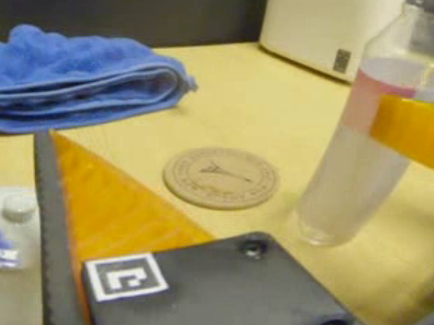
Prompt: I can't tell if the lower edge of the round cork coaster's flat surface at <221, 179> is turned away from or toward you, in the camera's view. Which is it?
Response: toward me

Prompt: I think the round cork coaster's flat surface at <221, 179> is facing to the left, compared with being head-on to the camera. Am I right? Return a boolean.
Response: false

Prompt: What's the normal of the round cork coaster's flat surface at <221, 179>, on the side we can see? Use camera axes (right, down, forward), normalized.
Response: (0.20, -0.80, -0.56)

